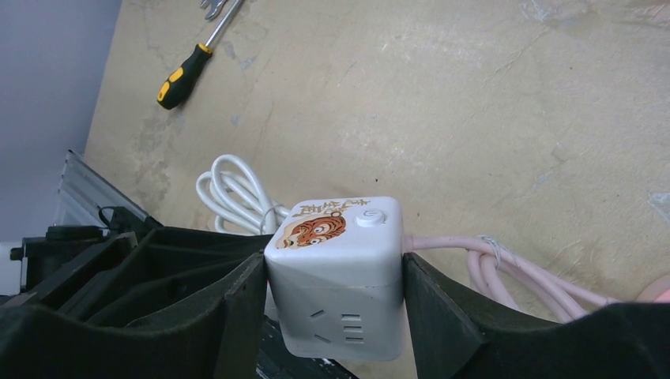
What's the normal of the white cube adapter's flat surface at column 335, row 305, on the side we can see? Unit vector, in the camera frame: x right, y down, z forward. [-0.17, 0.40, -0.90]
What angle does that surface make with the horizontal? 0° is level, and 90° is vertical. 32°.
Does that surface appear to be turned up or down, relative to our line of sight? Down.
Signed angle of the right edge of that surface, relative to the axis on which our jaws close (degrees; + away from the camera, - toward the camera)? -9
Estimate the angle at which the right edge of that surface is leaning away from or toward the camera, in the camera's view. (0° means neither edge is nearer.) Toward by 13°.
